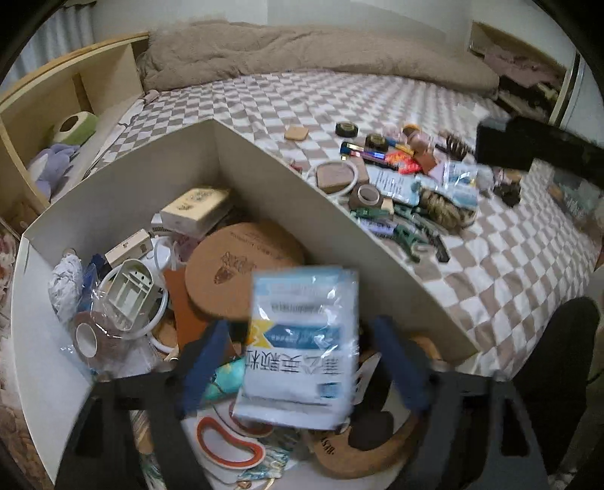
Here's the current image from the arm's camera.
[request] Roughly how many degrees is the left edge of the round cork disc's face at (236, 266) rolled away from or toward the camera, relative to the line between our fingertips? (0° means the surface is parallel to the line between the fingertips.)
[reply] toward by 1 degree
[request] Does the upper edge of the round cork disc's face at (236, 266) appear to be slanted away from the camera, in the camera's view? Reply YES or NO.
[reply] YES
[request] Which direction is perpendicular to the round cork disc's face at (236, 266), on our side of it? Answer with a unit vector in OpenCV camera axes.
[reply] [0.04, -0.68, -0.73]
